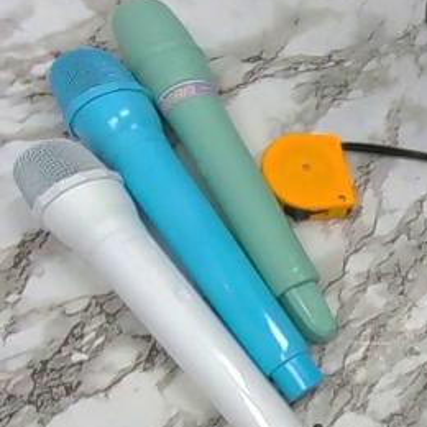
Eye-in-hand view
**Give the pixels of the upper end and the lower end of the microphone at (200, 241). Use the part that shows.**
(63, 54) and (309, 390)

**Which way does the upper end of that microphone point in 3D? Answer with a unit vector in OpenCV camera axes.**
(-0.51, -0.79, 0.35)

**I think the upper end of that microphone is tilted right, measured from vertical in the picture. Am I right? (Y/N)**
N

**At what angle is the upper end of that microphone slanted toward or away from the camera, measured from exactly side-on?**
Away by 20°.

